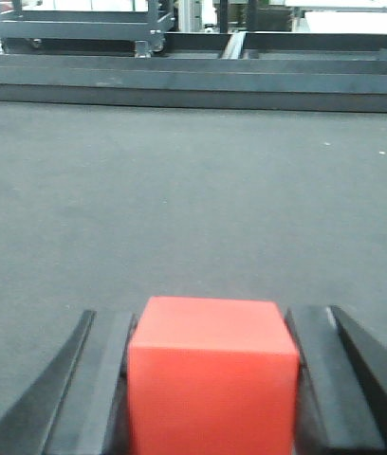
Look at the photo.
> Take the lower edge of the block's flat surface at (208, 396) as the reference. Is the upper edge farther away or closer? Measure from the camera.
Closer
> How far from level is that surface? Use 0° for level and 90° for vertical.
69°
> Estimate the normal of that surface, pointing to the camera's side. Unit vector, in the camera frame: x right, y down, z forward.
[-0.01, 0.22, -0.98]
